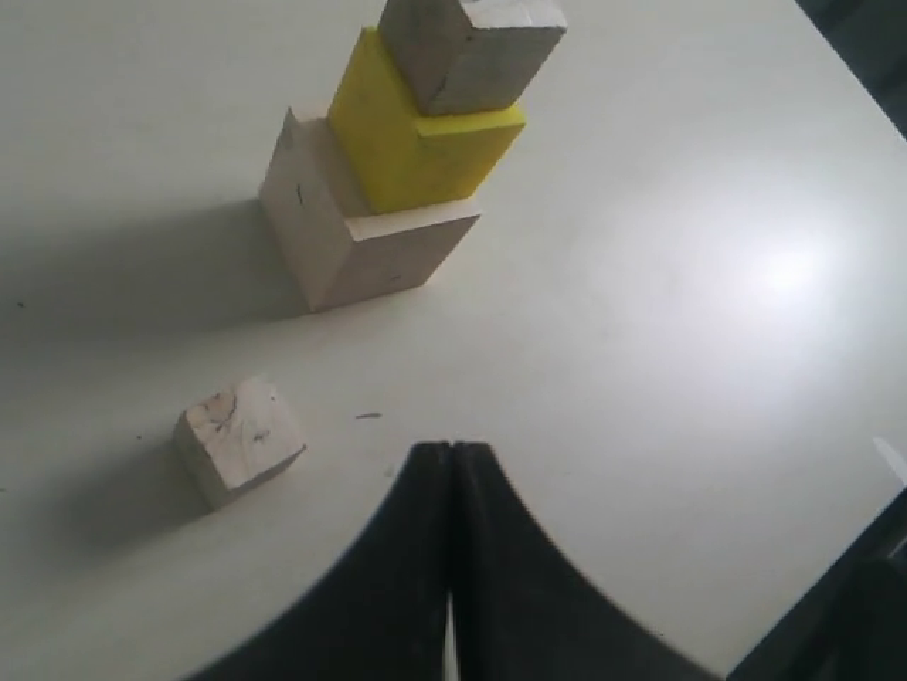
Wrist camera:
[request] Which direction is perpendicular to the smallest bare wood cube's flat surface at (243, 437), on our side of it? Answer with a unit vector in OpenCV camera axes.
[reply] x=0.44, y=-0.41, z=-0.80
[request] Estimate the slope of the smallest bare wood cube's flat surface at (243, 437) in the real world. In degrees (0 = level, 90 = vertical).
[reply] 1°
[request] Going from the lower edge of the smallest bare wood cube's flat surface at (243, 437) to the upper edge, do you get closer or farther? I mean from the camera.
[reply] farther
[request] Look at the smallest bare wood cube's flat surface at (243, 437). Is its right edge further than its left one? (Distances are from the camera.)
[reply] yes
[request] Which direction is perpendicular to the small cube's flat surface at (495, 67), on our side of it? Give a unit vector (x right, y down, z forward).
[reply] x=0.42, y=0.88, z=-0.24
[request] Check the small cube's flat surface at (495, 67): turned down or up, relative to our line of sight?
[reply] down
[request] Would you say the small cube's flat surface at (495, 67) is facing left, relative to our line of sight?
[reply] no
